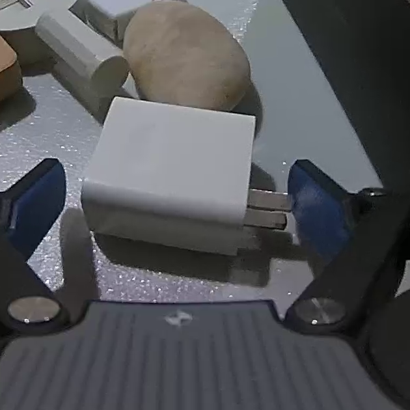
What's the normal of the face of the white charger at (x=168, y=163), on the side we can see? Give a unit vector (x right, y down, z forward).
(0.04, -0.50, -0.87)
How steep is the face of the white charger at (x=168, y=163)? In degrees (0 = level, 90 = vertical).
1 degree
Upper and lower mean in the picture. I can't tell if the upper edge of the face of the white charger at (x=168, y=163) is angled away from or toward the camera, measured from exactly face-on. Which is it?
away from the camera
